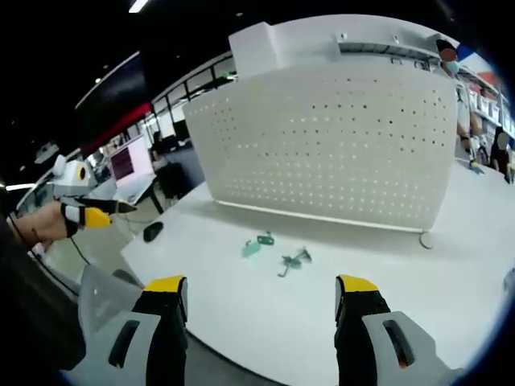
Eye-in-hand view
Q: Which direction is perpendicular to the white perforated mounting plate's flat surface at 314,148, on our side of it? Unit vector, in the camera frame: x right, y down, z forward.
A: (-0.49, 0.52, -0.70)
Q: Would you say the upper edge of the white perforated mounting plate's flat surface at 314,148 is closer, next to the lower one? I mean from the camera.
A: Yes
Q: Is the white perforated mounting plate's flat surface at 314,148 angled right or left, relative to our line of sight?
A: Left
